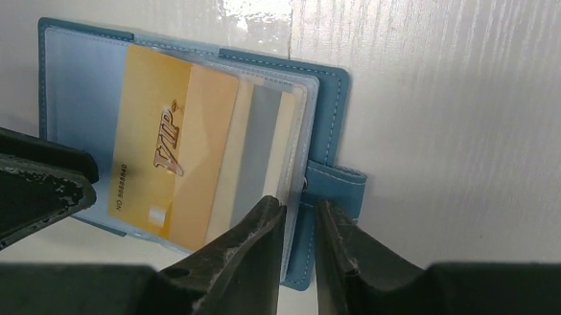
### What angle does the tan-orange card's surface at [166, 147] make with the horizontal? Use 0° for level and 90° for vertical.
1°

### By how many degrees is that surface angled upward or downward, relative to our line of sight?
downward by 14°

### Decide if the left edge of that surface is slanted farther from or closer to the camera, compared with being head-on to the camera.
farther from the camera

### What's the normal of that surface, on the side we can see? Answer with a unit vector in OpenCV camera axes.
[-0.31, 0.22, -0.93]

